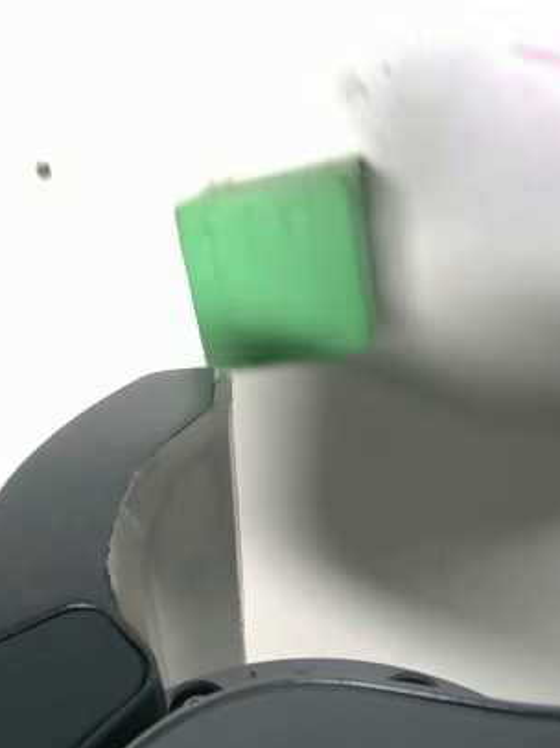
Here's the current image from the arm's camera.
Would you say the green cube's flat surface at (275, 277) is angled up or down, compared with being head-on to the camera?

Down

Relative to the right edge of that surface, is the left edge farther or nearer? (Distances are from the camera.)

Farther

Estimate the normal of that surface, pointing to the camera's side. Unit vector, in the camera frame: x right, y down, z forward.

(-0.16, 0.30, -0.94)

